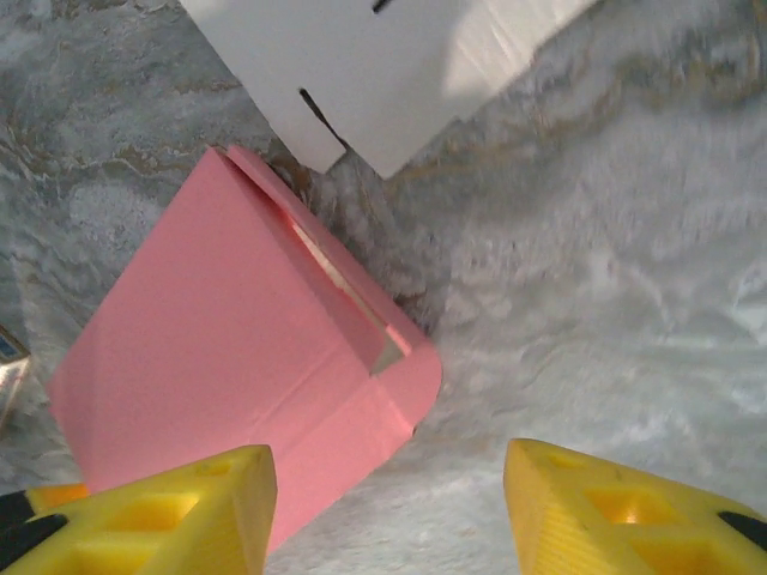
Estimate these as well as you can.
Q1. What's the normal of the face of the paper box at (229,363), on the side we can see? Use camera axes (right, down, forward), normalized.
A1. x=-0.45, y=0.03, z=-0.89

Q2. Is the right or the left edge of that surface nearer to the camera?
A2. the right edge

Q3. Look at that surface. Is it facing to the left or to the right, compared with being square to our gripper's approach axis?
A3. to the left

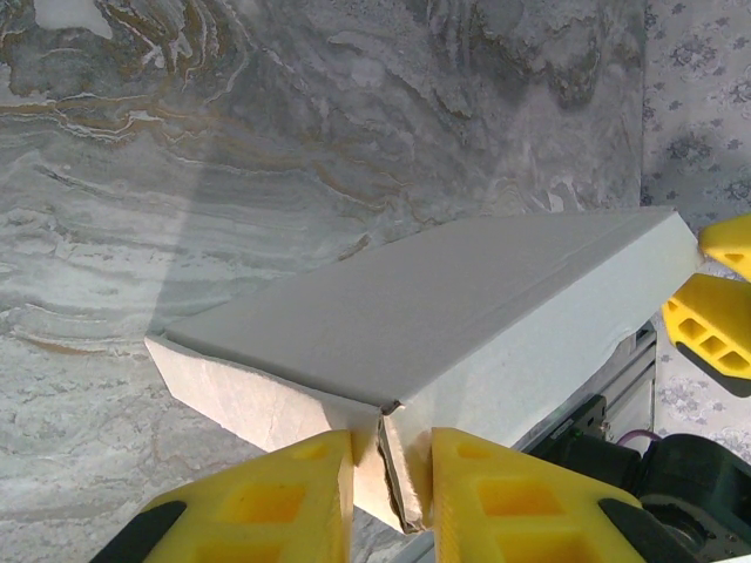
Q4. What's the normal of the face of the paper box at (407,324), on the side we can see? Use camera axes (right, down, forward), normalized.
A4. x=-0.20, y=-0.95, z=-0.26

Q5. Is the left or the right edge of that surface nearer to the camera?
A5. the right edge

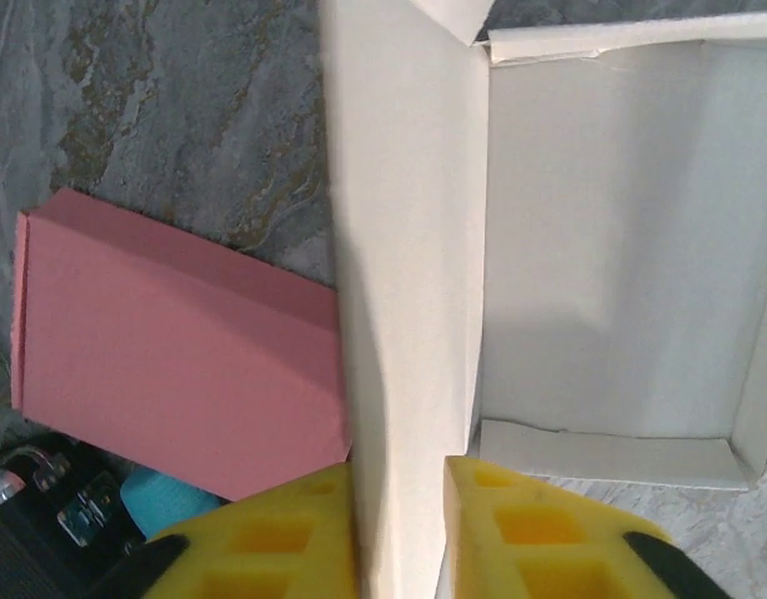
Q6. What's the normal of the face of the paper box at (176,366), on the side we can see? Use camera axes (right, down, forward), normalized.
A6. x=-0.17, y=0.36, z=-0.92

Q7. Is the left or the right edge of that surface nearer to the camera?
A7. the right edge

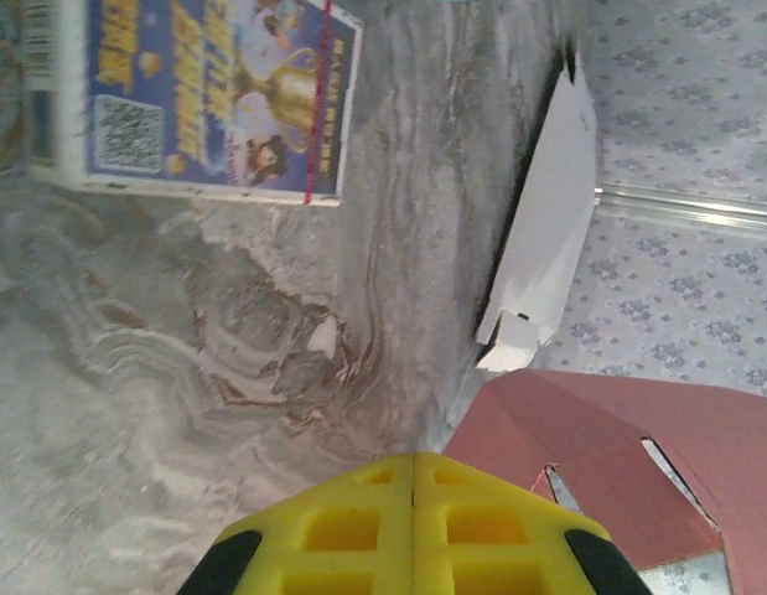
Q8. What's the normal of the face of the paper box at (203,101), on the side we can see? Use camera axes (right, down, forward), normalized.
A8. x=0.83, y=0.24, z=-0.49

